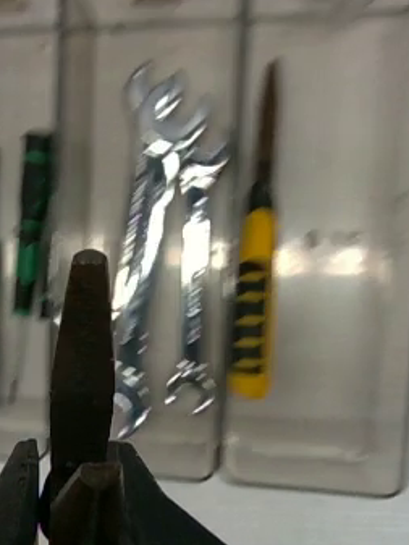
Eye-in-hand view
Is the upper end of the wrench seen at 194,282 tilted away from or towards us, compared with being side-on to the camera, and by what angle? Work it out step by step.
Ends: upper 199,144; lower 189,414
Axis, lower to upper (right, down, forward): x=0.03, y=-1.00, z=0.06
Result: 3° away

